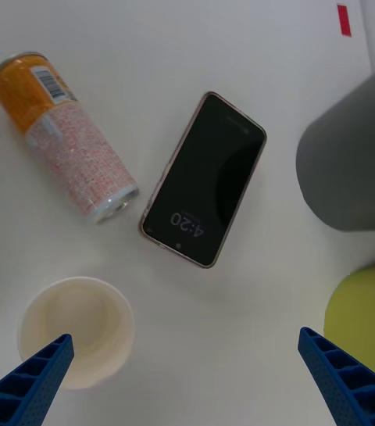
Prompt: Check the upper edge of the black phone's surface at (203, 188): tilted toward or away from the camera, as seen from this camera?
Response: Away.

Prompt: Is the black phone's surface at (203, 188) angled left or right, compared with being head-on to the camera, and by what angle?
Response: 25° right.

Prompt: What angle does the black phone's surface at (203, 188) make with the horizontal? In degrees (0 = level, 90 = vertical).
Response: 0°.

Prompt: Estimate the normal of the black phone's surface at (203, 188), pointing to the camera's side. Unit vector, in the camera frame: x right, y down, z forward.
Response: x=0.36, y=-0.20, z=-0.91

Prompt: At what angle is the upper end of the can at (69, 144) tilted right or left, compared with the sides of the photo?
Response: 34° left.

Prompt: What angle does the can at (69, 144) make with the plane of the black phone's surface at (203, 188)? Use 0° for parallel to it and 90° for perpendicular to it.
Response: 0°.

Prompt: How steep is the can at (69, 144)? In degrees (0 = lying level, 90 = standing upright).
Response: 0°.

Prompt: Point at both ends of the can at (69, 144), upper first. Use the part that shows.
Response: (10, 57) and (116, 212)

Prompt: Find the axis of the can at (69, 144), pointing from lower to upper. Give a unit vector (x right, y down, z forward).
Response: x=-0.55, y=-0.84, z=-0.04

